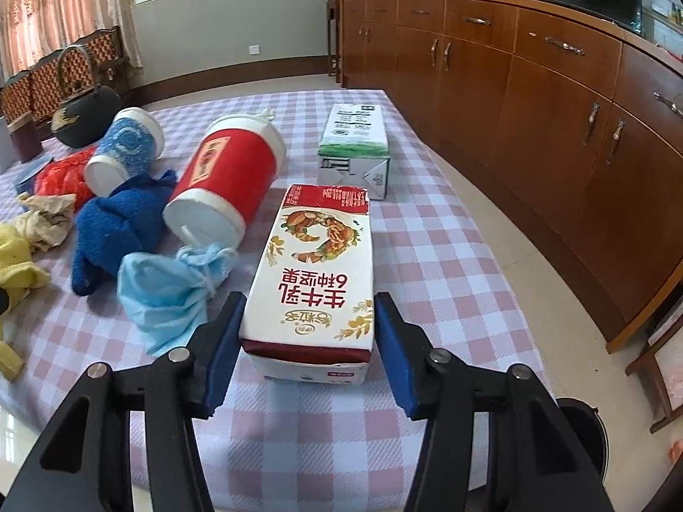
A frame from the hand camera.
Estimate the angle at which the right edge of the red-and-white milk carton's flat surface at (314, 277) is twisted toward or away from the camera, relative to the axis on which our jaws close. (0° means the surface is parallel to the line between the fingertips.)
toward by 3 deg
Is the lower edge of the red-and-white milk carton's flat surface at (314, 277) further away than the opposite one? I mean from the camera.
no
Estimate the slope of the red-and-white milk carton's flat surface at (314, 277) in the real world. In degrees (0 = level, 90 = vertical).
2 deg
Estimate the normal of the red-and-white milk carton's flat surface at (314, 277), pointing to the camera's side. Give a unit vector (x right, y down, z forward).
x=0.04, y=-0.70, z=-0.71
